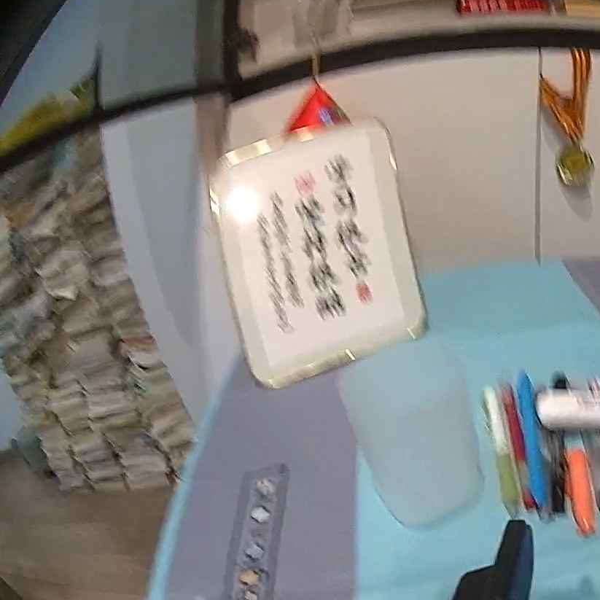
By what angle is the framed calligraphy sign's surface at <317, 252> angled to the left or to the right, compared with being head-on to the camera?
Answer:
3 degrees to the left
